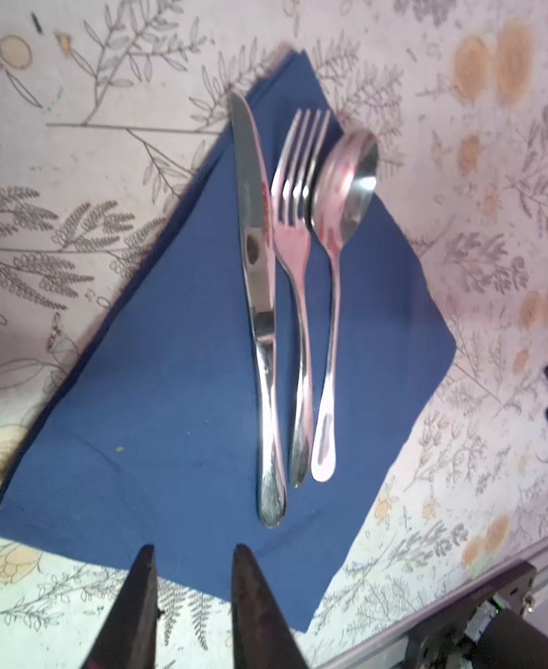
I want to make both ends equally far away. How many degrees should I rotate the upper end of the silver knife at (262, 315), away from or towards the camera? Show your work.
Ends: upper (247, 88); lower (275, 527)
Axis, lower to upper (right, down, forward): [-0.06, -0.96, -0.27]
Result: turn it 17 deg away from the camera

